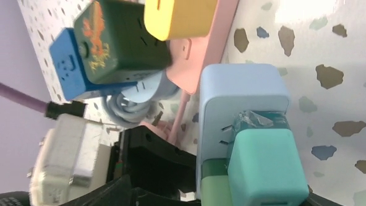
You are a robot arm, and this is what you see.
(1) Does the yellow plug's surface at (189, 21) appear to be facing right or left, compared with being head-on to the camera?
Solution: right
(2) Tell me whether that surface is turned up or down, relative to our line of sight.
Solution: down
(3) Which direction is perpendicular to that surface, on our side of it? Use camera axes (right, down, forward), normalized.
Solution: (0.65, 0.54, -0.54)
